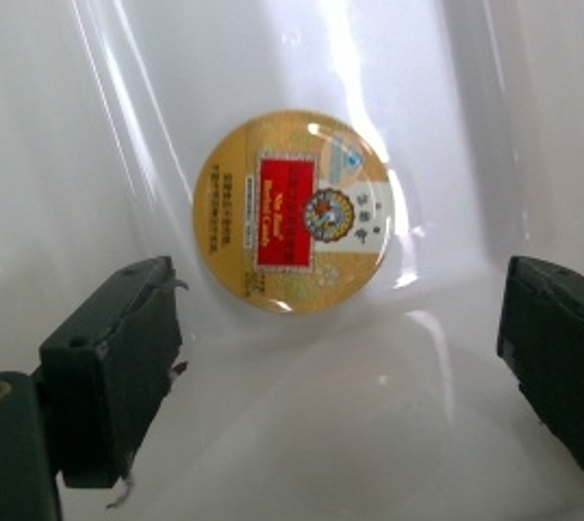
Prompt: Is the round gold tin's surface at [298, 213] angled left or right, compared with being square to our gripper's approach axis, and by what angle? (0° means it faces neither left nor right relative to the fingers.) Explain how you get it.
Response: Normal (right, down, forward): (0.01, 0.16, -0.99)
Fingers: (0.01, -0.31, 0.95)
Result: 2° right

